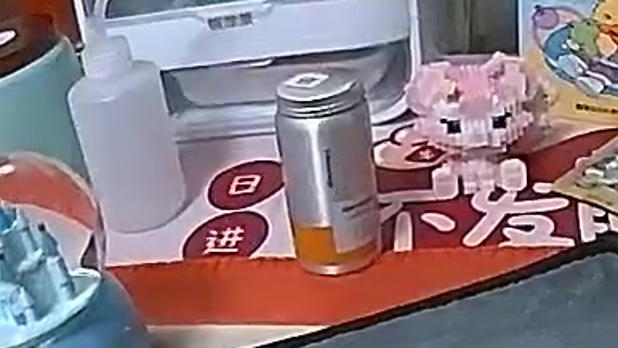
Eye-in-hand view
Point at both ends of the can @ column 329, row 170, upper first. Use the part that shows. column 318, row 68 and column 341, row 273
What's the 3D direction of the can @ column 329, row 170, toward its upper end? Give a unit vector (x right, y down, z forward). x=-0.13, y=-0.91, z=-0.39
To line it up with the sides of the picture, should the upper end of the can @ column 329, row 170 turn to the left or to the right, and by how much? turn it 7° right
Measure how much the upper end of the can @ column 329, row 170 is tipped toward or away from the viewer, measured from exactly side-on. 23° toward
